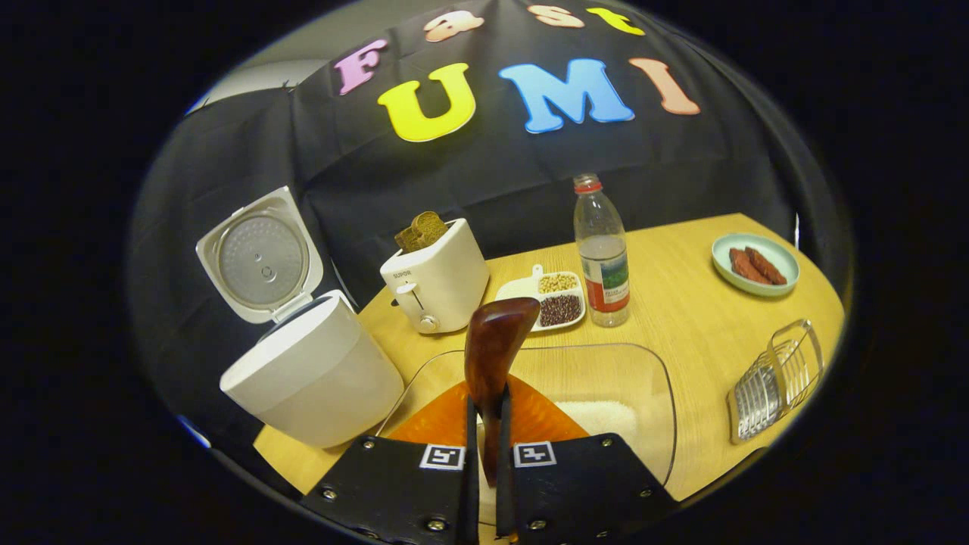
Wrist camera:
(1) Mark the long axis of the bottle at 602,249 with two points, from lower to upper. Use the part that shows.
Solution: 609,326 and 584,174
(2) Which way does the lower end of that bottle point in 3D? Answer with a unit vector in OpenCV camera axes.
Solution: (0.29, 0.90, 0.33)
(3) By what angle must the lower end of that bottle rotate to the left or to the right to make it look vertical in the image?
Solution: turn it left by 9°
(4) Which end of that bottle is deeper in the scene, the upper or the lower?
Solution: lower
